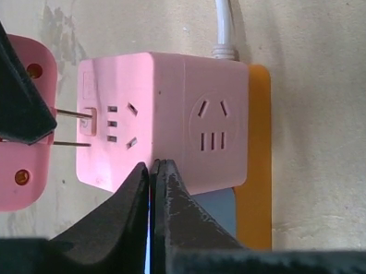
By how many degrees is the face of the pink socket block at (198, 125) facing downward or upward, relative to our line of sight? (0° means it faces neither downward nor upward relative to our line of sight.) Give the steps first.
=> Normal (right, down, forward): (0.66, 0.09, -0.75)
Result: 6° down.
